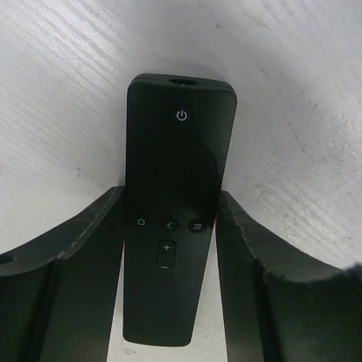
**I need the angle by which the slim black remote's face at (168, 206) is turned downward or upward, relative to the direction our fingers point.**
Upward by 23 degrees

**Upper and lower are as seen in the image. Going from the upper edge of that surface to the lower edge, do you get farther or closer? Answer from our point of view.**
Farther

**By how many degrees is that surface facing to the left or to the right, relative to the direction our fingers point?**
0 degrees

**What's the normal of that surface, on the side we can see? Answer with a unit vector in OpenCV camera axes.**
[-0.01, 0.53, -0.85]

